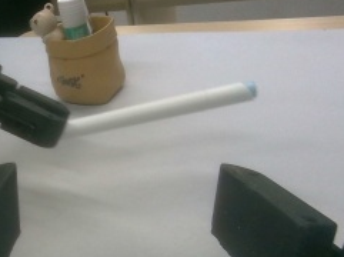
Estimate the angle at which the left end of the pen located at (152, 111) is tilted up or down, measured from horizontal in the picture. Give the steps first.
Ends: left (62, 131); right (256, 89)
Result: Down by 12 degrees
